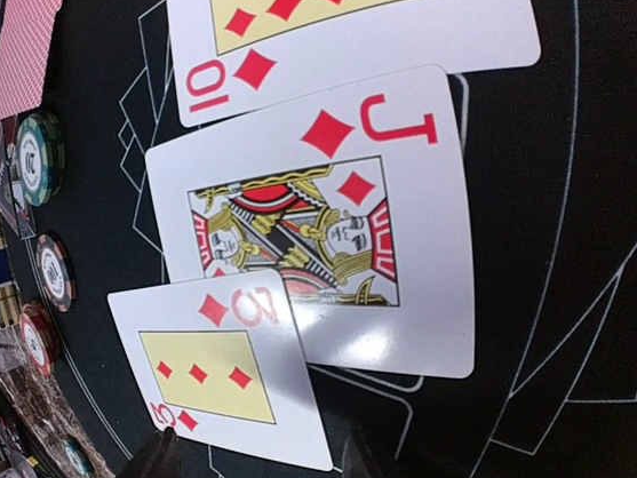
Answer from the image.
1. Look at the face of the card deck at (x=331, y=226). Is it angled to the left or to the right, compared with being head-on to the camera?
to the left
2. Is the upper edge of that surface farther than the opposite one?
no
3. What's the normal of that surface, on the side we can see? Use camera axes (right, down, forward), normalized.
[-0.47, 0.21, -0.86]
